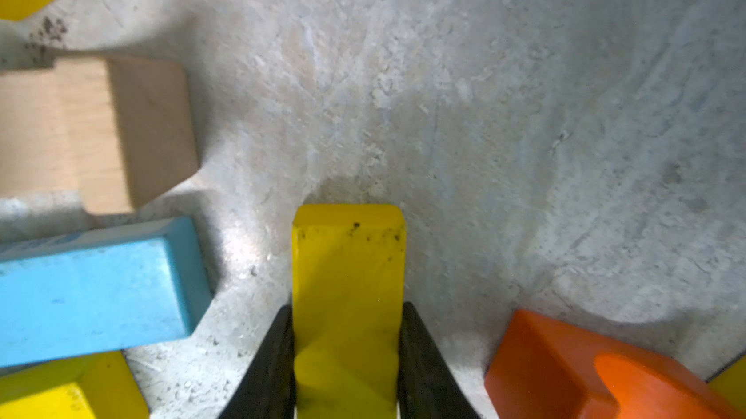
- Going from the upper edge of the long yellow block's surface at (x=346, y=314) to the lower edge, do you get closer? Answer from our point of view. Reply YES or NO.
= NO
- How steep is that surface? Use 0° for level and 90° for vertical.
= 2 deg.
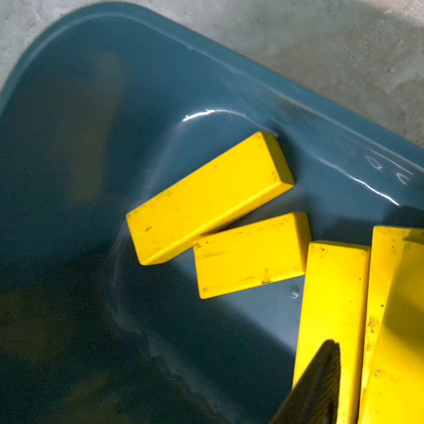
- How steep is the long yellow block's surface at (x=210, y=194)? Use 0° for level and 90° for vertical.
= 2 deg.
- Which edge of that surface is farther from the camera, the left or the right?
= The left edge.
